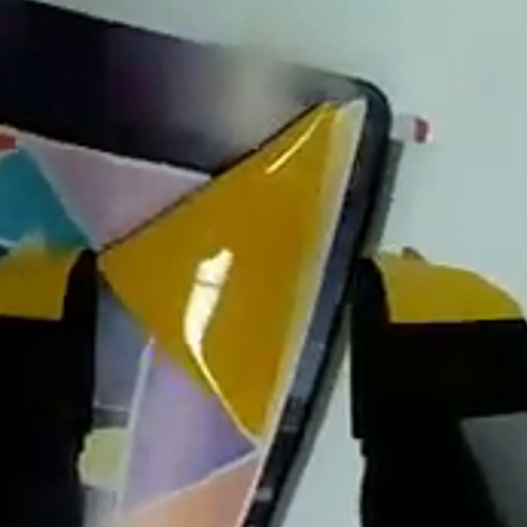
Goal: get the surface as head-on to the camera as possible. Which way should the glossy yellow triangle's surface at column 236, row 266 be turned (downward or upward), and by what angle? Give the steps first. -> Normal (right, down, forward): (0.22, 0.36, -0.91)
Result: turn it up by 22 degrees
